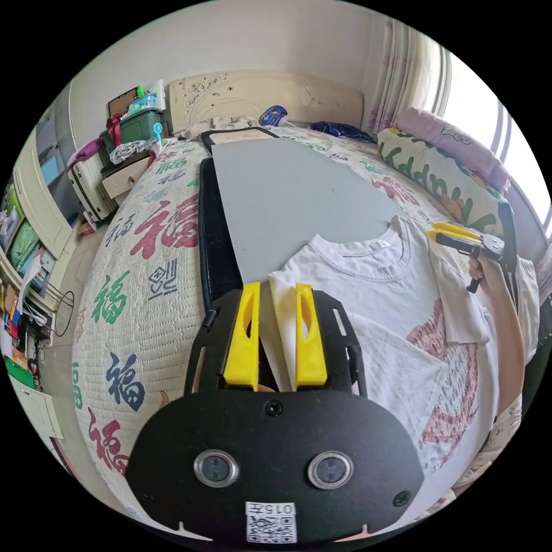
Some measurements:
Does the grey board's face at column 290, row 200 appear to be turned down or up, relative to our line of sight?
Up
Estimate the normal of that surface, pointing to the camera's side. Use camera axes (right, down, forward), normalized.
x=0.02, y=-0.55, z=-0.83
